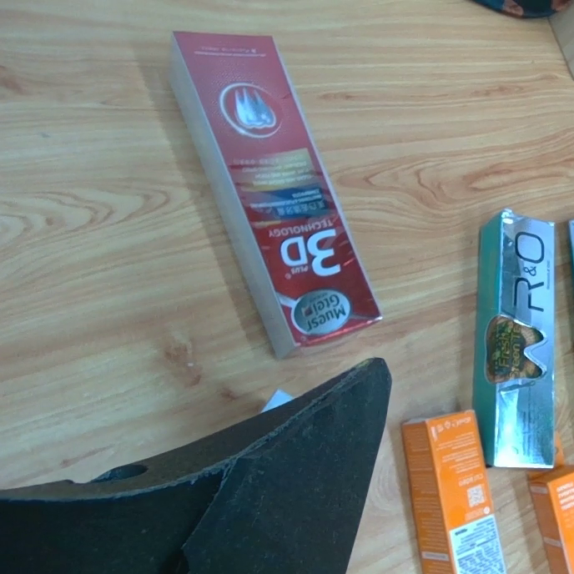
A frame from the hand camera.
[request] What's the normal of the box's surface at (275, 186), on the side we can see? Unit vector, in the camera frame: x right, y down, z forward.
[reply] (0.18, -0.27, -0.95)
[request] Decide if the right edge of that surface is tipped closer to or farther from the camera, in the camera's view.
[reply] farther from the camera
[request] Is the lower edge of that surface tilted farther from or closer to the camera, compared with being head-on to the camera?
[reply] closer to the camera
